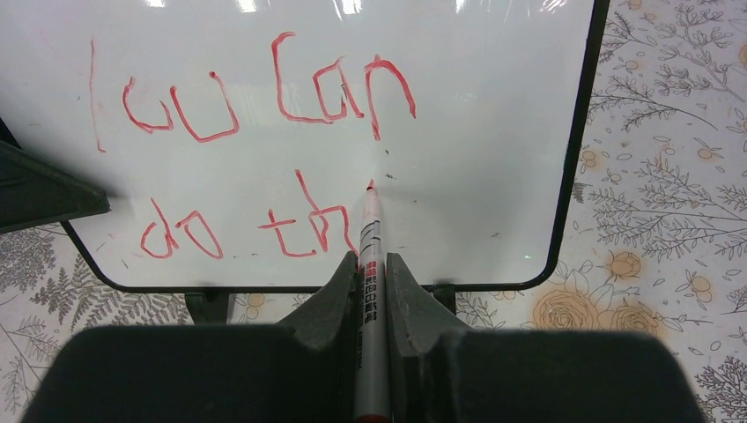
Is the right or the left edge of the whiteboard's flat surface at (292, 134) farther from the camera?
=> left
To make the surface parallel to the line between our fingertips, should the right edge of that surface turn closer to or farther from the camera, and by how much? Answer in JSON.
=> {"turn": "farther", "degrees": 6}
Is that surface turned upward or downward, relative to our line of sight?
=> down
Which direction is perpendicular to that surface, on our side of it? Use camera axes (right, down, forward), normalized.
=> [-0.11, 0.57, -0.82]
